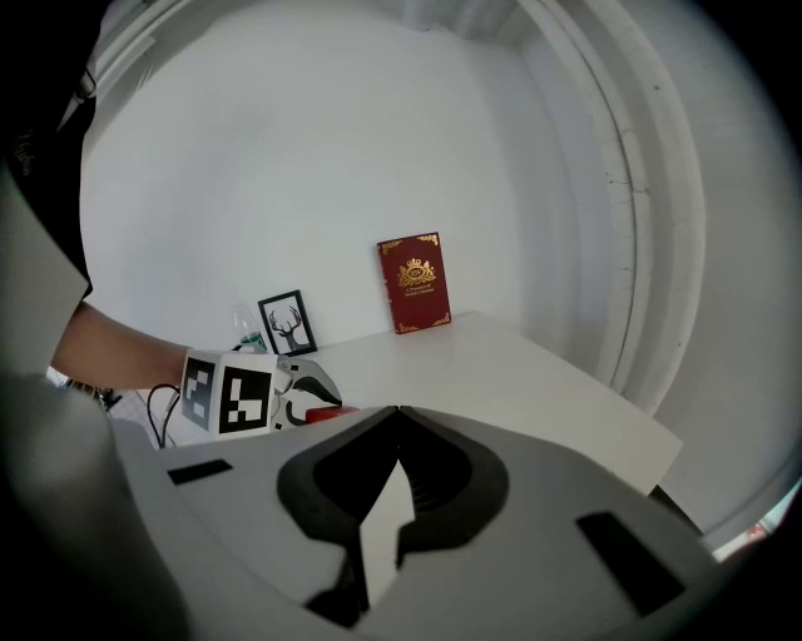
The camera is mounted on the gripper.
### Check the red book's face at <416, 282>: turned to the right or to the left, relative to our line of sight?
Right.

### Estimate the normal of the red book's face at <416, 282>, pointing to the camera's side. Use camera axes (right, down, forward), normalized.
x=0.07, y=0.27, z=-0.96

